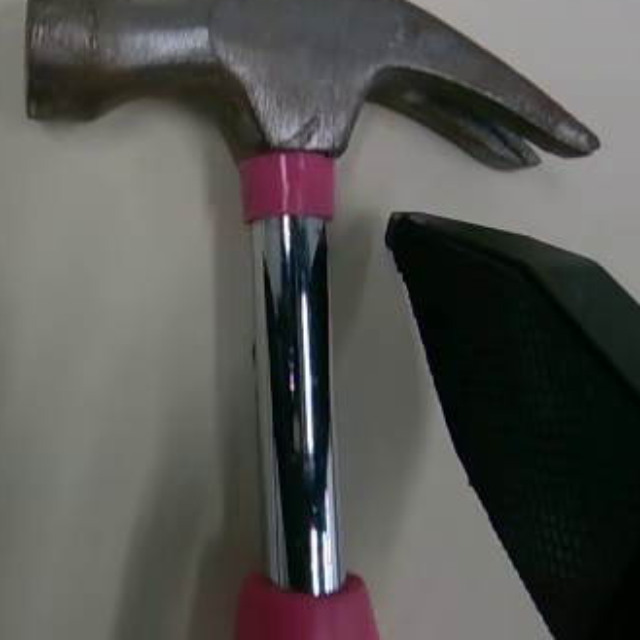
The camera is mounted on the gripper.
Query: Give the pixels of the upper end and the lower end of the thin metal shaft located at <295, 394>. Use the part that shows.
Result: <288, 216> and <302, 593>
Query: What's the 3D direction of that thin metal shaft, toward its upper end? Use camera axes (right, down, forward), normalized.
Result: (-0.02, -1.00, 0.01)
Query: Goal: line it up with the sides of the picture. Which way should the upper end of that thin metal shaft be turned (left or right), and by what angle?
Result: turn it 2° right
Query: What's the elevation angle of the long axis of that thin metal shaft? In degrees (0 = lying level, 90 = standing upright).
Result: 1°
